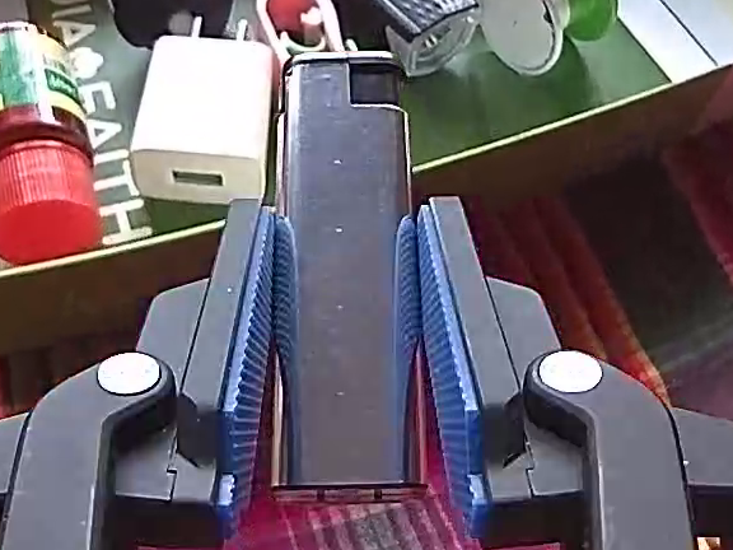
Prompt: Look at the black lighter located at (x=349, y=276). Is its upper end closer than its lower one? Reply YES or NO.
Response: NO

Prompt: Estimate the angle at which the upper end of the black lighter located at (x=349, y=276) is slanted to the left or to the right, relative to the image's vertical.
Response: To the left by 1°.

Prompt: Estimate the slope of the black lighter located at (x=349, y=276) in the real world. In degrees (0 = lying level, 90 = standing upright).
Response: 6°.

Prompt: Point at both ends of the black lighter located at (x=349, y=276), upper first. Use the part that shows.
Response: (x=345, y=52) and (x=352, y=497)

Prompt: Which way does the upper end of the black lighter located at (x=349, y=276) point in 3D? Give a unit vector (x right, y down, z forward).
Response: (-0.03, -0.93, 0.36)

